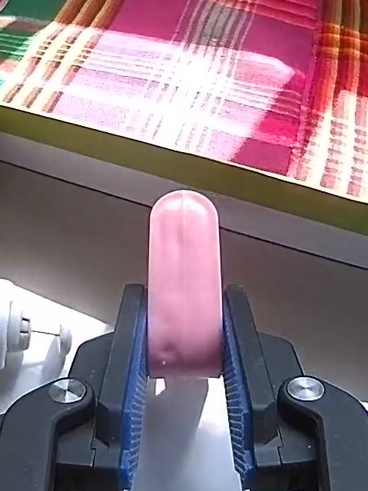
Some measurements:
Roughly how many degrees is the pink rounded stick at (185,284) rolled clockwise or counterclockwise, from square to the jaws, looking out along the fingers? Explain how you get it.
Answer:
Ends: upper (182,191); lower (187,377)
Axis, lower to upper (right, down, forward): x=-0.03, y=-0.94, z=0.33
Fingers: x=-0.01, y=-0.39, z=0.92
Result: Counterclockwise by 2 deg
